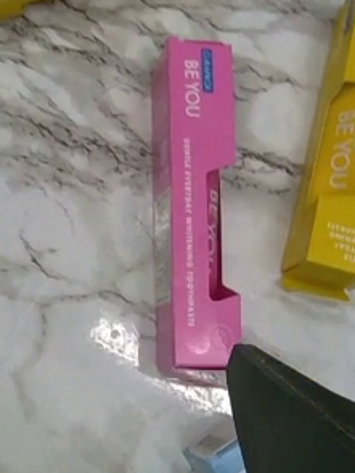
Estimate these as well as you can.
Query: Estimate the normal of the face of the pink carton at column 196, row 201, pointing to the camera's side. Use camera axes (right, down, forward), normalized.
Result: x=0.24, y=-0.21, z=-0.95
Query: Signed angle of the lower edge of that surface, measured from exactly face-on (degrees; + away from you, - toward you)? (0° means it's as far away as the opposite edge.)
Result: -15
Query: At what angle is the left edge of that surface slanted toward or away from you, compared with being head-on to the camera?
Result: 16 degrees toward me
